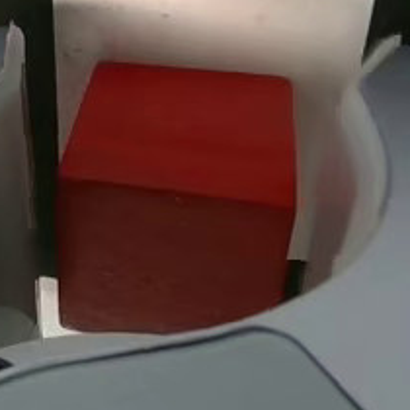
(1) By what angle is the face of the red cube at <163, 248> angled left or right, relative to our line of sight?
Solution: left by 7°
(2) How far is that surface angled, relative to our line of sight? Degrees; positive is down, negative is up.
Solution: 32
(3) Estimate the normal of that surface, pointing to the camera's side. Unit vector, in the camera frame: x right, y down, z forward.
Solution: [-0.05, 0.48, -0.88]
